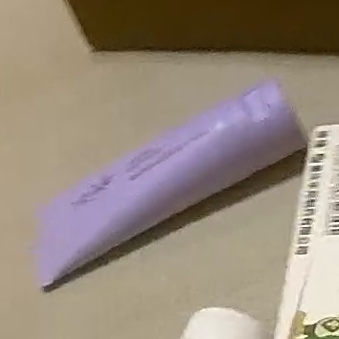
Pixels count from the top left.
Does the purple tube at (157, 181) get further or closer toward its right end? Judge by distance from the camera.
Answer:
closer
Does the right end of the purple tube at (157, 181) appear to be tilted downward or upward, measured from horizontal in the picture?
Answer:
up
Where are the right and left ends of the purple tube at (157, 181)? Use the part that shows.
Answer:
(291, 106) and (27, 262)
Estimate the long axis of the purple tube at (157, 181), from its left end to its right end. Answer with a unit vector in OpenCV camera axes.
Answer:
x=0.84, y=-0.48, z=-0.23
